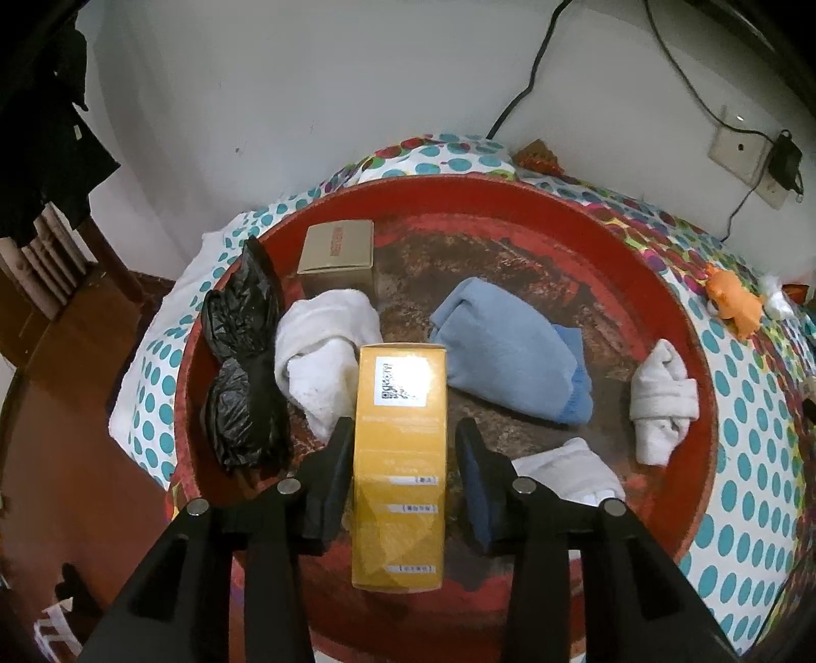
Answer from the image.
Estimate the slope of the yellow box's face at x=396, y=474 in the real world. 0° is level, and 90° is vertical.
13°.

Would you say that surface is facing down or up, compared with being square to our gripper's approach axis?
Up.

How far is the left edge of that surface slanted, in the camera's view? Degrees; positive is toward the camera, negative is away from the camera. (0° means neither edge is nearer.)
-3

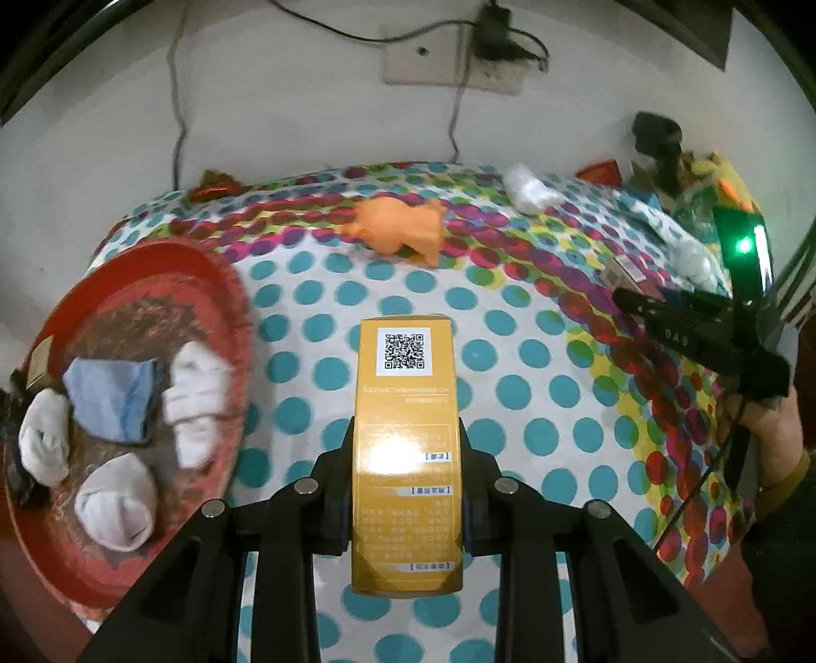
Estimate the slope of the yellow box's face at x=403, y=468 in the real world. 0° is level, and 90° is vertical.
6°.

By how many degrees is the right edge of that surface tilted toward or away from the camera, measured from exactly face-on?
Toward by 2°.

